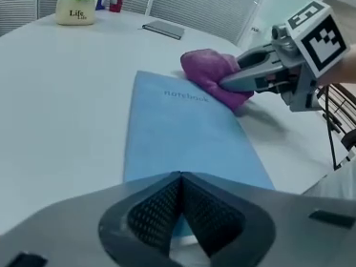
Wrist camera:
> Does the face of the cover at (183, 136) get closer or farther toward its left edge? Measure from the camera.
Closer.
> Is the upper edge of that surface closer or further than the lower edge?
Further.
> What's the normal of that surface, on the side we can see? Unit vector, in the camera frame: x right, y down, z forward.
[0.31, -0.59, -0.74]
